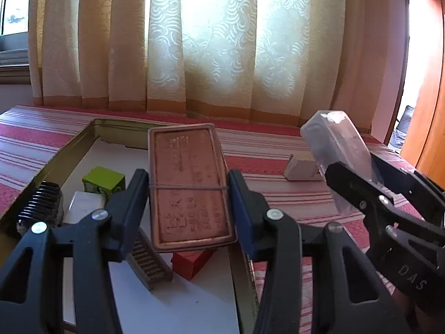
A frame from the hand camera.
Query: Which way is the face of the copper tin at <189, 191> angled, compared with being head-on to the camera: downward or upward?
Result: Upward
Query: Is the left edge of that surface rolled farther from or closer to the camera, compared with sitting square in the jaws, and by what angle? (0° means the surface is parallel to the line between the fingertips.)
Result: 0°
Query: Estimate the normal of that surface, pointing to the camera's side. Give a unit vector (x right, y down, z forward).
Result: x=0.15, y=-0.44, z=-0.89
